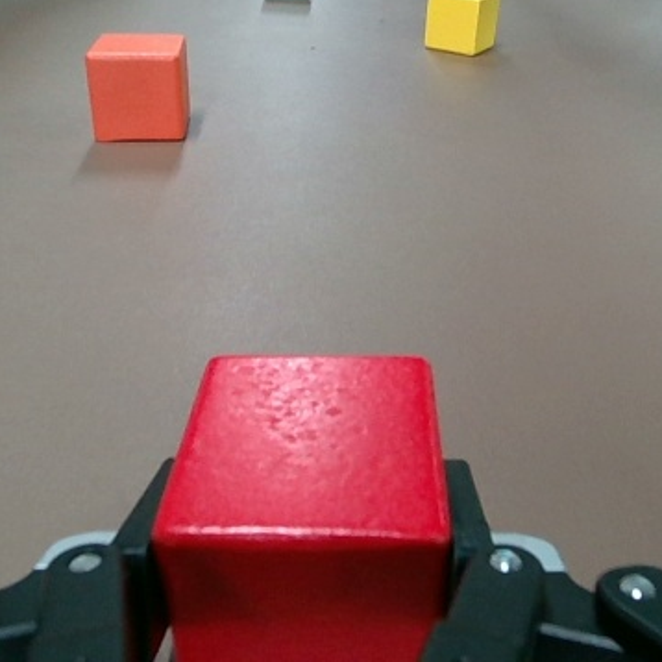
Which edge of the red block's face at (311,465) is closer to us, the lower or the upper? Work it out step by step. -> Normal (right, down, forward): (0.04, -0.78, -0.62)
Result: The lower edge
